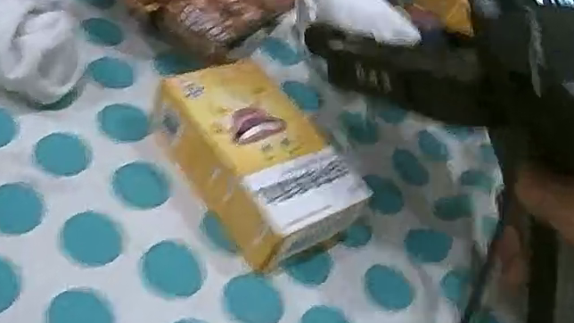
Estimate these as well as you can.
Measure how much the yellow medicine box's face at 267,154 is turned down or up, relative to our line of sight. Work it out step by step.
Normal (right, down, forward): (0.37, -0.64, -0.67)
Result: up by 44 deg
